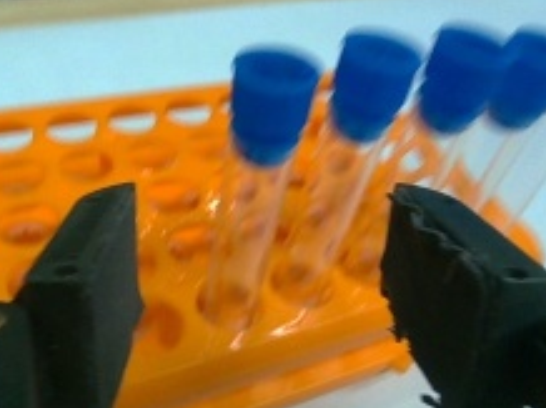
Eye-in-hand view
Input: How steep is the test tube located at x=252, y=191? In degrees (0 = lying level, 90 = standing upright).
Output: 85°
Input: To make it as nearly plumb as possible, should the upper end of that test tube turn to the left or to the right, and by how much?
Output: turn it right by 1°
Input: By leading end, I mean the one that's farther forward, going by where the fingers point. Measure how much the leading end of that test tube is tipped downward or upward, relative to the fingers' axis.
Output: down by 60°
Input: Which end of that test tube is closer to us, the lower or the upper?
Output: upper
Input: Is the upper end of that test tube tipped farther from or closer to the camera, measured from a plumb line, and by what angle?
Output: closer by 4°
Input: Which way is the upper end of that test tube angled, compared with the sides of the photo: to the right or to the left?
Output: right
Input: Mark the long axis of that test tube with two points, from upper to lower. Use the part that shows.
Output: x=278, y=49 and x=227, y=330
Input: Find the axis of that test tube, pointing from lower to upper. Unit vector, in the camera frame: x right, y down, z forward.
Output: x=0.15, y=-0.68, z=-0.71
